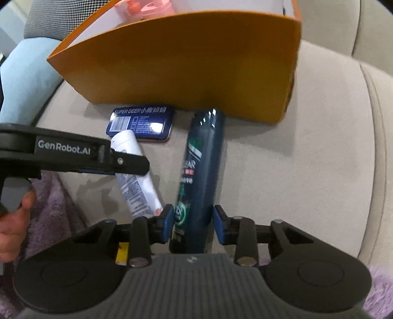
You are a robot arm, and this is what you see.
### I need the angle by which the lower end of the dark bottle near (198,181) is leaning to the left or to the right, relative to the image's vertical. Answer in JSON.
{"direction": "left", "degrees": 9}

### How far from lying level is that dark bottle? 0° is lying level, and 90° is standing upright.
9 deg

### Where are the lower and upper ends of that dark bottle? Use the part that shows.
(187,255) and (210,108)

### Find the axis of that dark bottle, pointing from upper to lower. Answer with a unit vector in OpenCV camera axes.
[-0.16, 0.97, -0.18]

